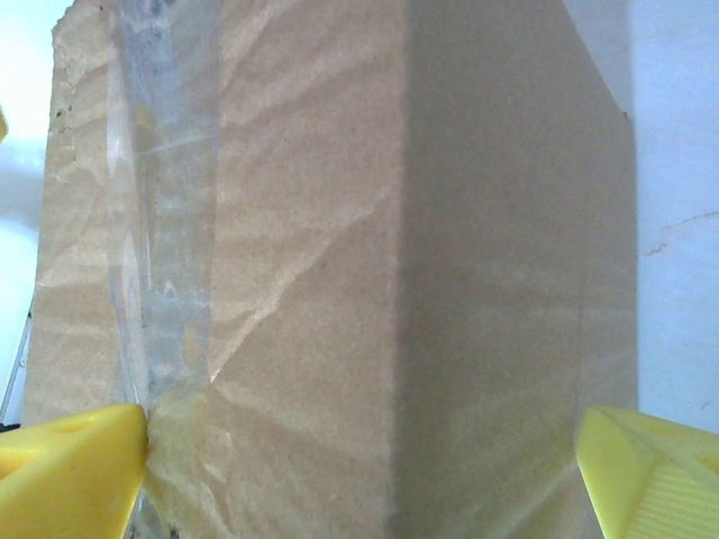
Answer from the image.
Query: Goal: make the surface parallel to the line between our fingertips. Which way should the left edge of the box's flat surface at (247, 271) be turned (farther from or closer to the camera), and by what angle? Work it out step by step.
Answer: Normal (right, down, forward): [-0.58, -0.08, -0.81]
Line between the fingertips: [1.00, 0.01, 0.00]
Result: turn it 35 degrees closer to the camera
